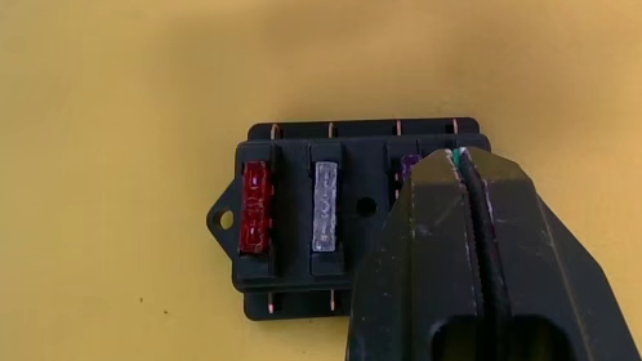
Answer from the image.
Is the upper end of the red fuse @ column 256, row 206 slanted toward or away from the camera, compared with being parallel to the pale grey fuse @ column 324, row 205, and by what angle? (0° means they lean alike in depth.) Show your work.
Ends: upper column 258, row 161; lower column 253, row 253
Axis, lower to upper (right, down, forward): (0.00, -0.97, 0.22)
Other ends: upper column 326, row 161; lower column 323, row 250
Other axis, lower to upper: (0.03, -0.96, 0.26)
Result: 2° toward the camera
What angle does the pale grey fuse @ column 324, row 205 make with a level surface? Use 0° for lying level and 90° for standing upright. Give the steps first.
Ends: upper column 326, row 161; lower column 323, row 250
Axis, lower to upper (right, down, forward): (0.03, -0.96, 0.26)
Up: (-0.22, -0.23, -0.95)
Result: 2°
